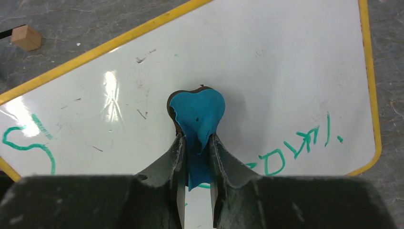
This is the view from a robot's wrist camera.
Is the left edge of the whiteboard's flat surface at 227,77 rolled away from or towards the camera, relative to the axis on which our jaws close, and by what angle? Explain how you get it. Normal (right, down, forward): [0.18, 0.28, -0.94]
Line between the fingertips: [1.00, 0.00, 0.00]
Result: Towards the camera by 10 degrees
